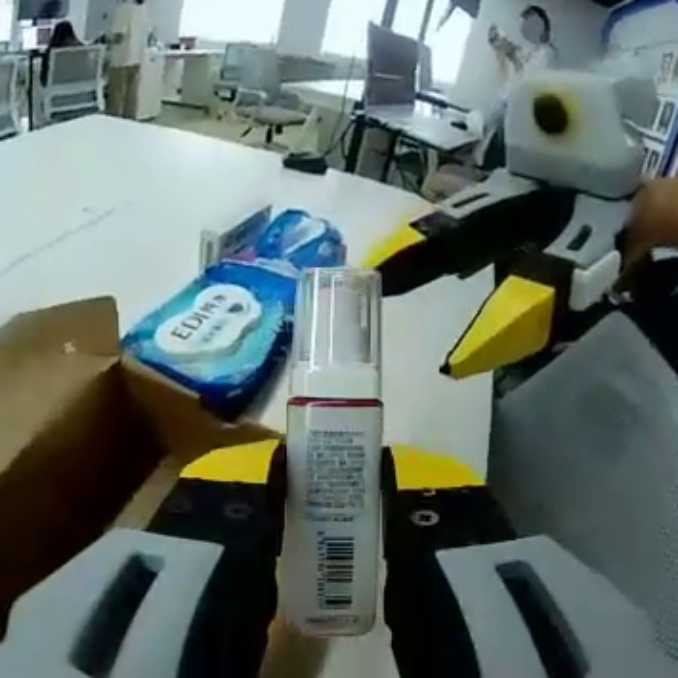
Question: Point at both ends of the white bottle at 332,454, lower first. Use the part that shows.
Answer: 326,635 and 337,267

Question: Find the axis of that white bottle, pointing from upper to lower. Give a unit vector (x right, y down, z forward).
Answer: [-0.02, 0.98, -0.18]

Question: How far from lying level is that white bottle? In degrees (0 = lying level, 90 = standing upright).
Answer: 37 degrees

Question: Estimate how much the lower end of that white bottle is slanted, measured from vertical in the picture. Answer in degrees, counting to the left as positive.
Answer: 2

